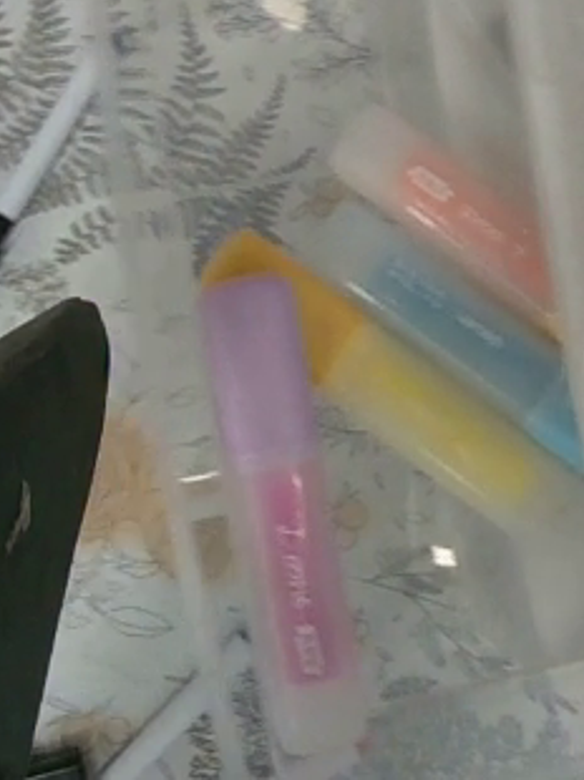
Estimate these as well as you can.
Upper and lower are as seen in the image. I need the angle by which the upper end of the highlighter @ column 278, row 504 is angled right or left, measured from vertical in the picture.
10 deg left
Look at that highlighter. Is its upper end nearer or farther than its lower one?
nearer
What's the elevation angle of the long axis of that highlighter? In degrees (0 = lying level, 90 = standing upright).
12 deg
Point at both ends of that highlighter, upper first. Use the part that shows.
column 238, row 279 and column 323, row 753
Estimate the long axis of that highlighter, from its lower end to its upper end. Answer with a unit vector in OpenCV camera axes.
(-0.18, -0.96, -0.22)
